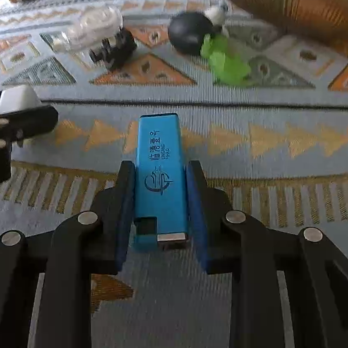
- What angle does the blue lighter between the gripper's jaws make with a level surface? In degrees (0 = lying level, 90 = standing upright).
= 6°
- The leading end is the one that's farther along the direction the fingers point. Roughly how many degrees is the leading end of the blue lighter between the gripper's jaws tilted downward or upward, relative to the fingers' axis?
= Up by 27°
